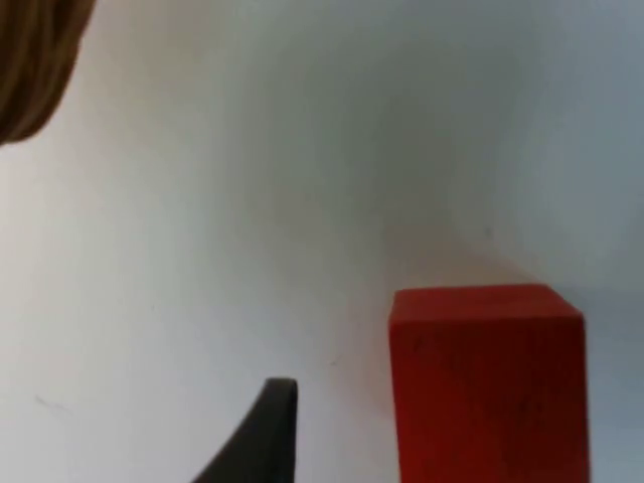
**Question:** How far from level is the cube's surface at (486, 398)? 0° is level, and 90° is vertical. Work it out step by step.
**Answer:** Normal (right, down, forward): [-0.16, 0.05, -0.99]
Up: [-0.15, 0.06, -0.99]
Result: 1°

